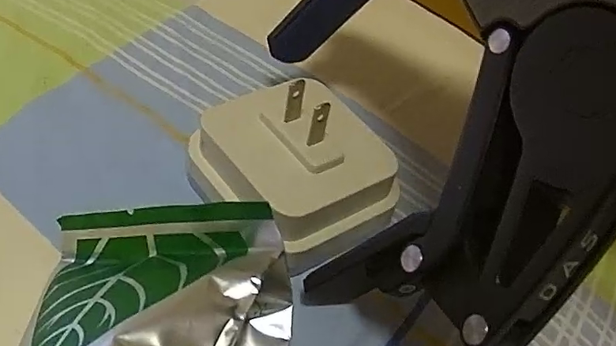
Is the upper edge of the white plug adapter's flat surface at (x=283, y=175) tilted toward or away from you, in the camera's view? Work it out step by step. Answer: Normal (right, down, forward): (0.21, -0.63, -0.75)
Result: Away
